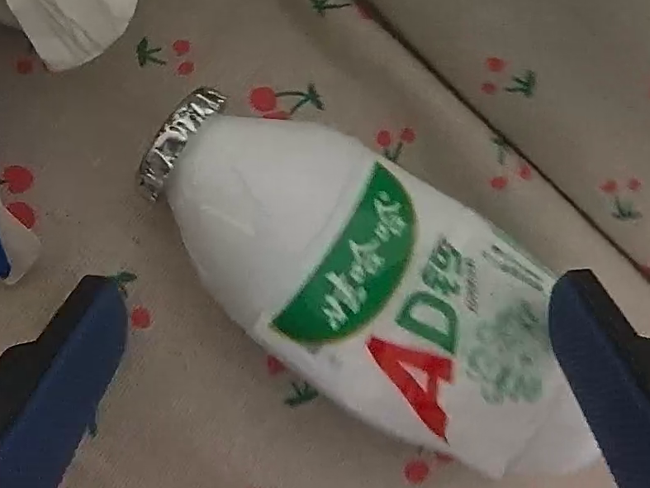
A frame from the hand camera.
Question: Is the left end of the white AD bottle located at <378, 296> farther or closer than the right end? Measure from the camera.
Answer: closer

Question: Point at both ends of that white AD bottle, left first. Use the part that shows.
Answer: <174, 111> and <591, 464>

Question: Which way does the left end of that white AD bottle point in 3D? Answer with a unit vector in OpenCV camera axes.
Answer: (-0.74, -0.66, -0.09)

